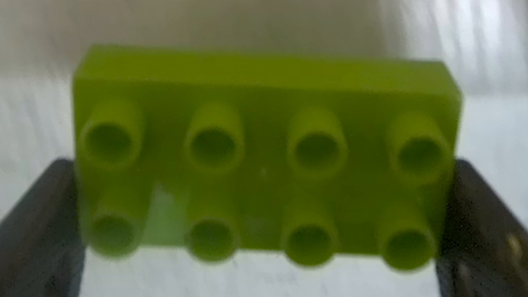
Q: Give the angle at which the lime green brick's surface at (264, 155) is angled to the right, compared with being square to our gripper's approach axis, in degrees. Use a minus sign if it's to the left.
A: 1
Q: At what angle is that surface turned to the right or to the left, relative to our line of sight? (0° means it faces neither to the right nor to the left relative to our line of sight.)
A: 1° to the right.
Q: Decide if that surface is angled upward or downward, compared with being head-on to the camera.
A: Downward.
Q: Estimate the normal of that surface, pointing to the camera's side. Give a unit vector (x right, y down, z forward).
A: [0.02, 0.56, -0.83]
